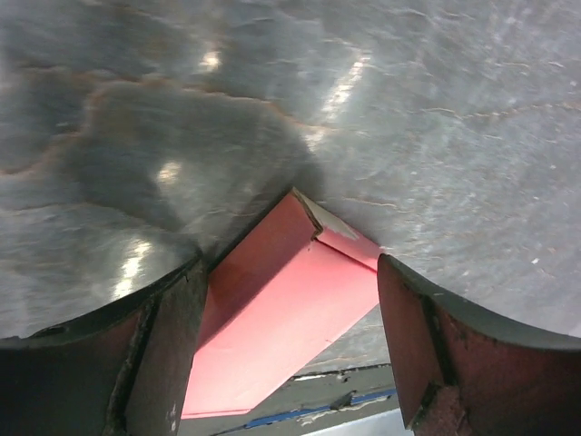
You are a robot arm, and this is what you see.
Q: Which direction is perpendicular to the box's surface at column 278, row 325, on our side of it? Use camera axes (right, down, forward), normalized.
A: (0.39, 0.63, -0.67)
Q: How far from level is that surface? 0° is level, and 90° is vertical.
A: 1 degree
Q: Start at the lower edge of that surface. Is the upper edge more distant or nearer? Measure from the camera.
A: nearer
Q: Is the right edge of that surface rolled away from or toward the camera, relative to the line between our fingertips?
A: away
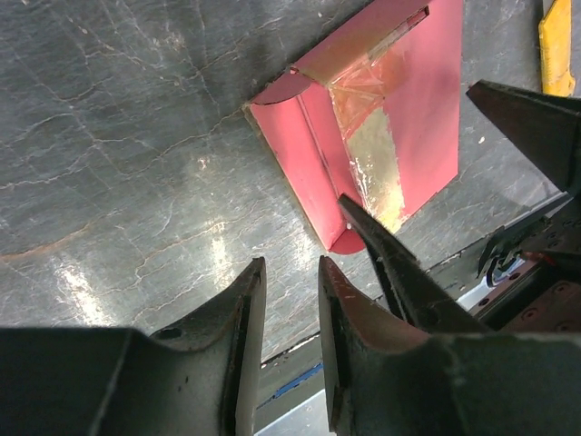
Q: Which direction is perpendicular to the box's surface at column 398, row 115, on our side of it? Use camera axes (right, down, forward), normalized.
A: (0.56, 0.52, -0.65)
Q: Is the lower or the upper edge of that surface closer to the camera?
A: upper
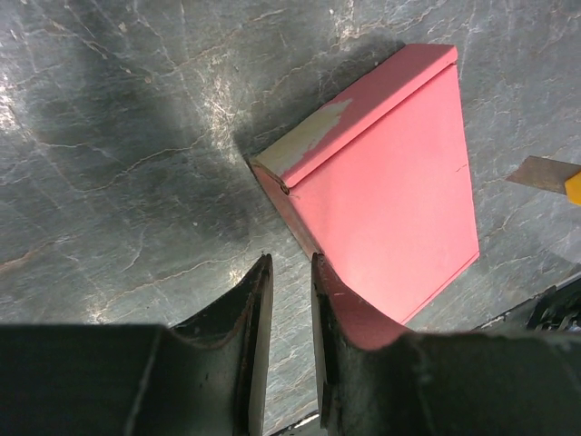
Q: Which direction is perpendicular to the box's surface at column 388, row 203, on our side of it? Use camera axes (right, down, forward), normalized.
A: (0.47, 0.42, -0.78)
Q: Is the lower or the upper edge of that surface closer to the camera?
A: upper
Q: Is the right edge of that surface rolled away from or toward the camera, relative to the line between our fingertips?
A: away
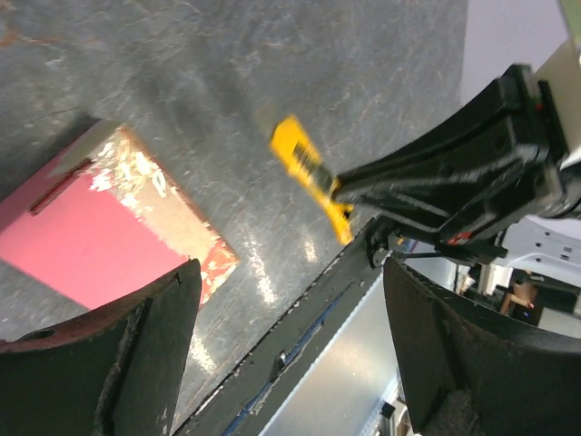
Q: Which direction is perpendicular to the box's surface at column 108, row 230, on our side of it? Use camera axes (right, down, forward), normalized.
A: (0.74, 0.27, -0.61)
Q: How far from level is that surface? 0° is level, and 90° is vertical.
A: 1 degree
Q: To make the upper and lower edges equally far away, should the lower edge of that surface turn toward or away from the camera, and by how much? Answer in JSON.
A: {"turn": "toward", "degrees": 19}
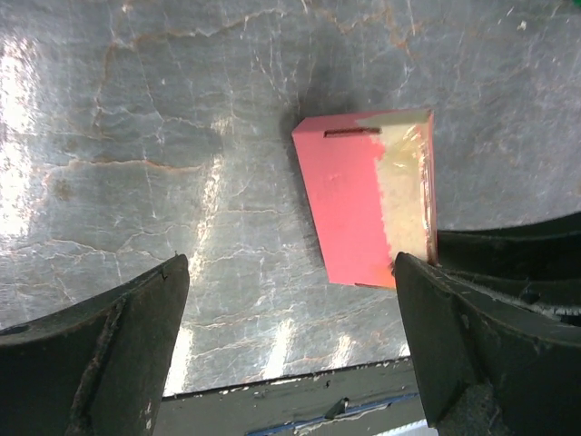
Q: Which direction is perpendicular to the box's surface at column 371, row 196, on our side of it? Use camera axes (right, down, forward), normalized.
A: (-0.43, 0.58, -0.69)
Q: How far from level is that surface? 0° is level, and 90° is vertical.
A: 54 degrees
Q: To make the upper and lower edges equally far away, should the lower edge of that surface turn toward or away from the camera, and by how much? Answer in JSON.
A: {"turn": "toward", "degrees": 33}
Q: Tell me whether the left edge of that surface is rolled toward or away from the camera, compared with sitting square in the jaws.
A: away
